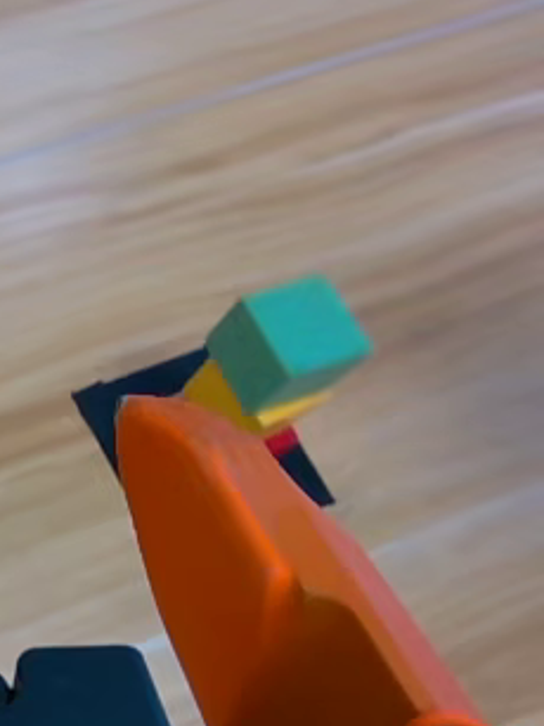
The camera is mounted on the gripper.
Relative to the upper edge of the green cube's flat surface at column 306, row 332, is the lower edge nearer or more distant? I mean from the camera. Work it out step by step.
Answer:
Normal (right, down, forward): (0.37, -0.47, -0.80)
Result: Nearer
